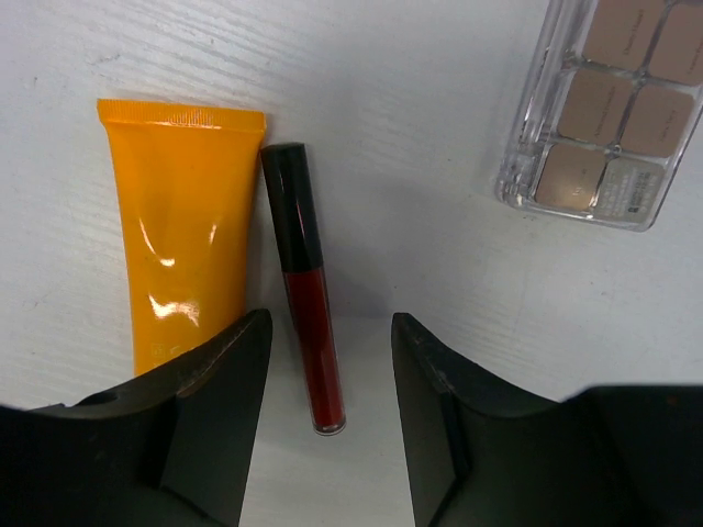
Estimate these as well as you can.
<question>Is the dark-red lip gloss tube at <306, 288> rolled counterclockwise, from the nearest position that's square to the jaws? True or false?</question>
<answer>true</answer>
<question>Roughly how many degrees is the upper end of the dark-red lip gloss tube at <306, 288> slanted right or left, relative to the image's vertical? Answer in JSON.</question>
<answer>{"direction": "left", "degrees": 10}</answer>
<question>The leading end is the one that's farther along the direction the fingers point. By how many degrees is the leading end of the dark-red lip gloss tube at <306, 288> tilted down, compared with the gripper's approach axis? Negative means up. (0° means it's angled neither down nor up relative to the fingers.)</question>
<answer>-61</answer>
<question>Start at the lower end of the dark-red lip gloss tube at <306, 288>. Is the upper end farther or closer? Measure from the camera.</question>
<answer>closer</answer>
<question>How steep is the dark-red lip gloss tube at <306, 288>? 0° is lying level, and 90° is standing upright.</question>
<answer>0 deg</answer>
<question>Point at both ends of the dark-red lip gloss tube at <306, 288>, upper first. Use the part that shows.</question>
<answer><281, 144> and <333, 434></answer>
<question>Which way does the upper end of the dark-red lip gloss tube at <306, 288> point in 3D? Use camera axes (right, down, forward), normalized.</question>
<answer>(-0.12, -0.93, -0.35)</answer>
